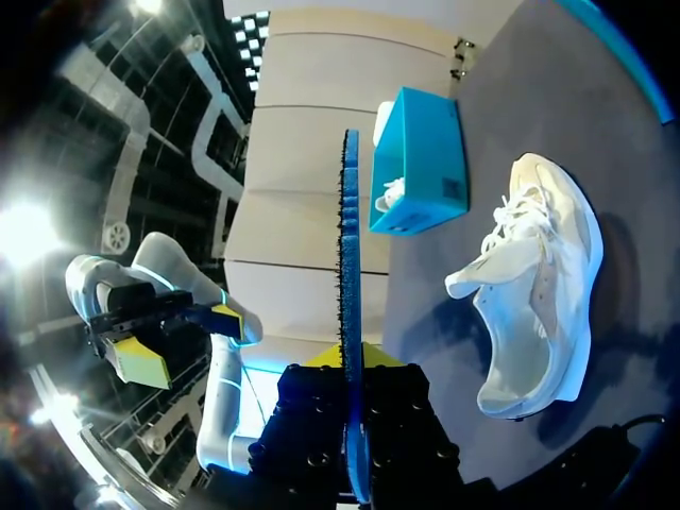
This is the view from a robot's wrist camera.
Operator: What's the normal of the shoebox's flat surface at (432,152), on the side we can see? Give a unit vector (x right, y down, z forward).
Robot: x=0.05, y=-0.07, z=-1.00
